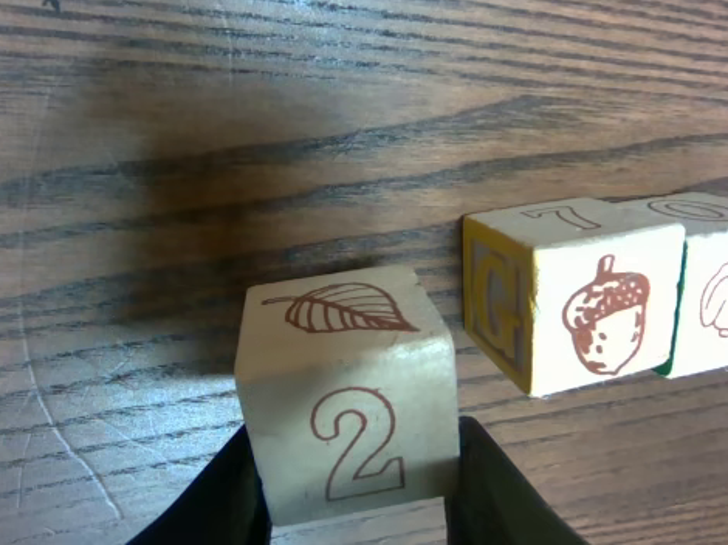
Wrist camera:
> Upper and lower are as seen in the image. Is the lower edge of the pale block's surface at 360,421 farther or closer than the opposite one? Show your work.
Normal (right, down, forward): (0.13, 0.31, -0.94)
Result: farther
